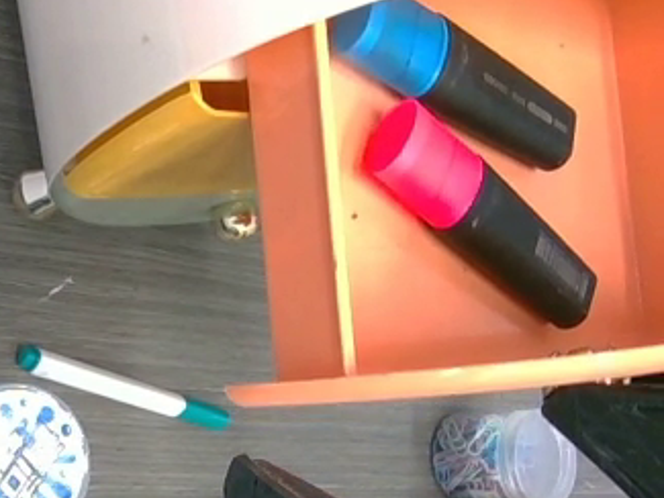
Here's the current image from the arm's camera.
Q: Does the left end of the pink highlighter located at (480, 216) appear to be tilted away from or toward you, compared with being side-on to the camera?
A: toward
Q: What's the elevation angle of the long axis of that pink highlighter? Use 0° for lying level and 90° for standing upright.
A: 1 degree
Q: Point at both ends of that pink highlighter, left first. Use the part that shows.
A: (378, 123) and (589, 315)
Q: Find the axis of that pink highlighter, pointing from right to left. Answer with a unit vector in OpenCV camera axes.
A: (-0.63, -0.53, -0.56)
